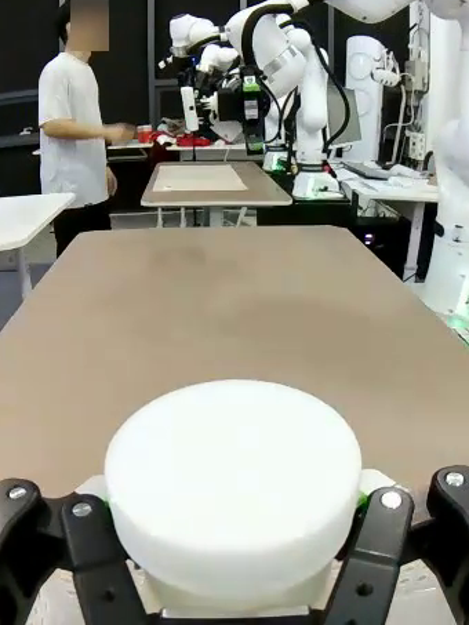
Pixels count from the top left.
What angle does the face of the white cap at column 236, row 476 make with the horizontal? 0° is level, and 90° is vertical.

6°

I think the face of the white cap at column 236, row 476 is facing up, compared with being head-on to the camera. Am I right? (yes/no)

yes

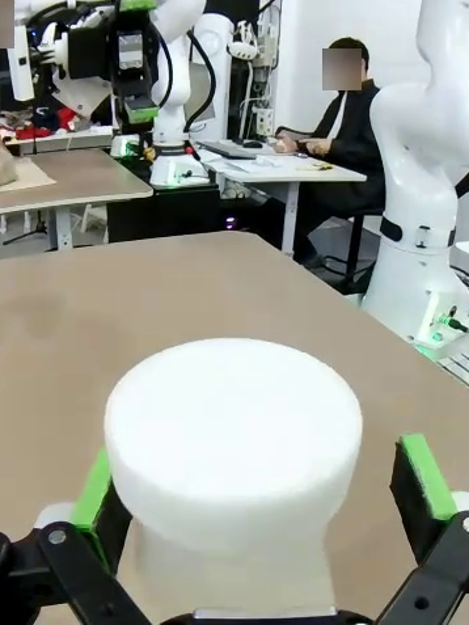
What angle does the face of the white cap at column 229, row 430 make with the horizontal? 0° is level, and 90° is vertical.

2°

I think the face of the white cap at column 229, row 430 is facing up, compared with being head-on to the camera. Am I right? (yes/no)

yes

